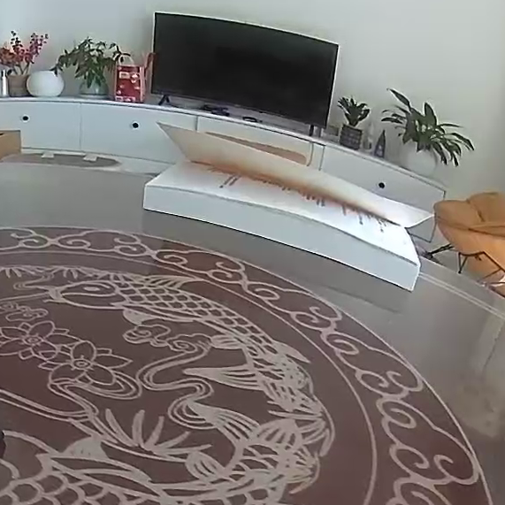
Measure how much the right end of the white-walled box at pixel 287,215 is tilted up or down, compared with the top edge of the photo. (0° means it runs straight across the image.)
down by 18 degrees

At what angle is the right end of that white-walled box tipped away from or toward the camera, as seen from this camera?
toward by 5 degrees

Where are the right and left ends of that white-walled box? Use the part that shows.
421,268 and 147,179

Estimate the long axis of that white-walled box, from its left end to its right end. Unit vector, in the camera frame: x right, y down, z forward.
(0.95, 0.28, -0.13)

